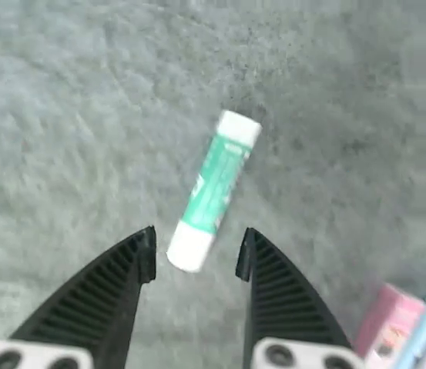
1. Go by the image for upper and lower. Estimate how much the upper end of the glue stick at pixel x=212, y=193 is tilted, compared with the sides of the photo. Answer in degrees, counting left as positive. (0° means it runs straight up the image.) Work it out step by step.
Ends: upper x=245, y=116; lower x=180, y=269
Result: -23
